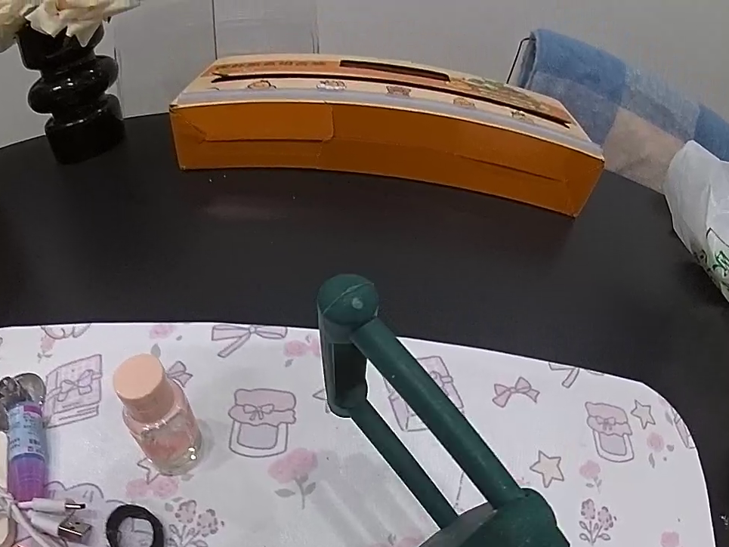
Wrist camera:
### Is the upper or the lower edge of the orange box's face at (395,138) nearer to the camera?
upper

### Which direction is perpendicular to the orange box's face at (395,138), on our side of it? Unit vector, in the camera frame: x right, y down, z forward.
[-0.05, 0.66, -0.75]

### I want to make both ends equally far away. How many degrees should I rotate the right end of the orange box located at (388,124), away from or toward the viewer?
turn it 5 degrees toward the viewer

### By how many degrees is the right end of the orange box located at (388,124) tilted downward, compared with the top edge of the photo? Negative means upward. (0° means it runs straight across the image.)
7

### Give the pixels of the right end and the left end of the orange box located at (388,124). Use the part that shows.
(601,174) and (170,123)

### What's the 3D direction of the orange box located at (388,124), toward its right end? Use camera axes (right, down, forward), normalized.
[0.99, 0.09, 0.06]

